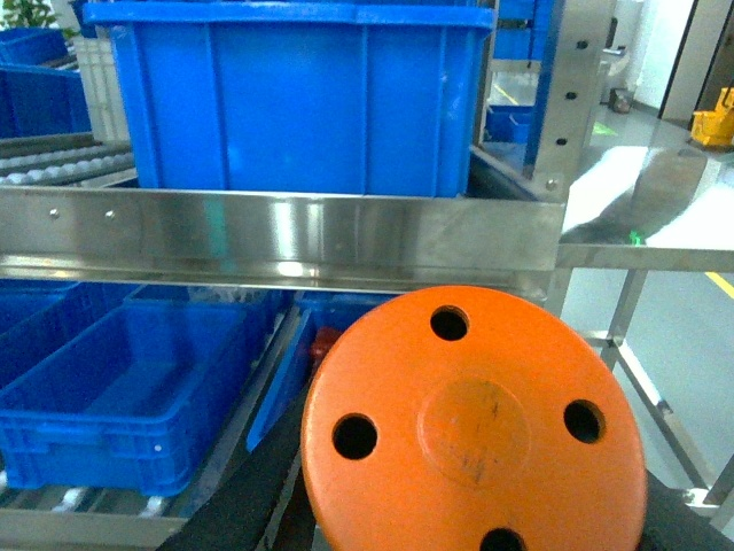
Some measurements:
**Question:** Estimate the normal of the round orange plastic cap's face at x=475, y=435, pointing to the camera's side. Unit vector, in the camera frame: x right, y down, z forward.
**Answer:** [-0.02, -0.29, -0.96]

